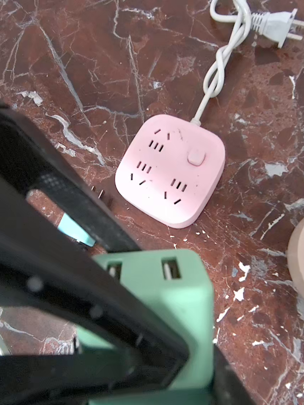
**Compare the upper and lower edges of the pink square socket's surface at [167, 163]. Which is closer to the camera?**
lower

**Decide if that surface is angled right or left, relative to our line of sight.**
left

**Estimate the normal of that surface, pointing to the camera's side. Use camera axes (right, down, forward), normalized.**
[-0.23, -0.27, -0.93]

